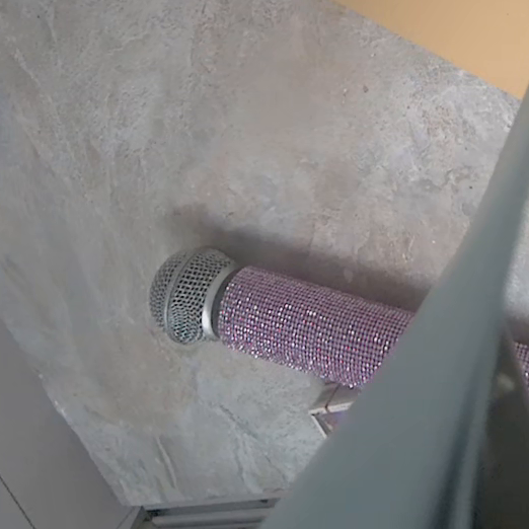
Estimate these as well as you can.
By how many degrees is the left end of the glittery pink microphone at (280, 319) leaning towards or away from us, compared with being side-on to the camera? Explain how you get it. Ends: left (152, 281); right (403, 355)
Axis, right to left (right, down, forward): x=-0.80, y=-0.22, z=0.56
Result: away by 33 deg
